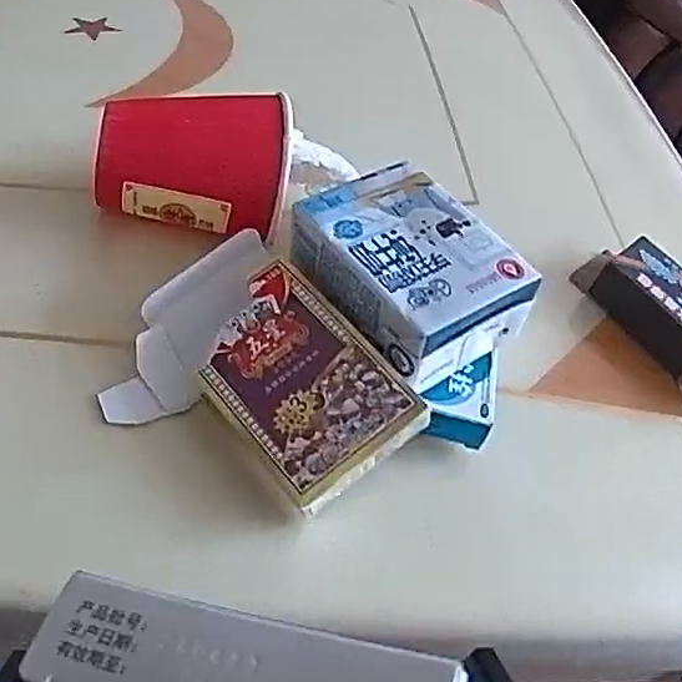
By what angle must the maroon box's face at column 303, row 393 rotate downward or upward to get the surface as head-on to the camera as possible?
turn it down by 23°
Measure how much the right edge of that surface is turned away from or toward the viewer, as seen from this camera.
toward by 5°
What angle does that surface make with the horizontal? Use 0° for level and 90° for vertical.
22°
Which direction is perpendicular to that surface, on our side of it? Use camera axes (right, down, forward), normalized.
(-0.04, -0.46, -0.89)
